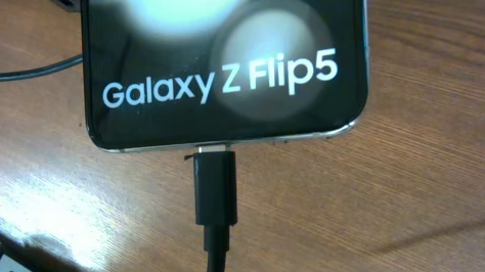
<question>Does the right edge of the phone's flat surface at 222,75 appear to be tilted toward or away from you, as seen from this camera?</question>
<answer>Toward</answer>
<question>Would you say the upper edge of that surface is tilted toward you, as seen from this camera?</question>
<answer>No</answer>
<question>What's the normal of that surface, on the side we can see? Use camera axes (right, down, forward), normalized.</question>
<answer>x=-0.16, y=-0.12, z=-0.98</answer>
